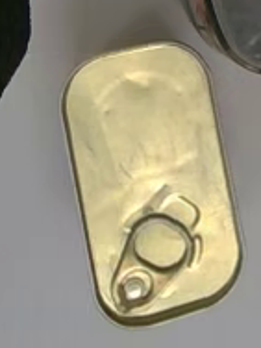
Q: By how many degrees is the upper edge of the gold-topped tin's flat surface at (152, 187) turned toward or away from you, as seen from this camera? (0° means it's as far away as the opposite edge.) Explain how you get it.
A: Normal (right, down, forward): x=0.00, y=0.24, z=-0.97
Result: 15° toward
